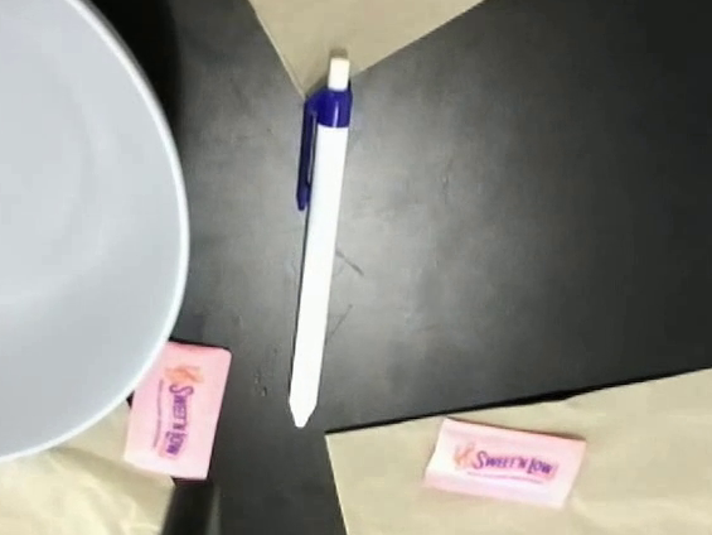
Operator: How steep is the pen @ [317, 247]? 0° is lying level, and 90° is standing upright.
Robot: 1°
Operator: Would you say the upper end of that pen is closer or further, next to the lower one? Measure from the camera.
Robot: closer
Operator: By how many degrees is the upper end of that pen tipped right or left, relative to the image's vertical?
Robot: right by 5°
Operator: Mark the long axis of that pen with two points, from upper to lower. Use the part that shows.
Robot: [333, 54] and [302, 427]
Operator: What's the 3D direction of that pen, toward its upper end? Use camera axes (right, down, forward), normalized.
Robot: [0.09, -0.91, -0.40]
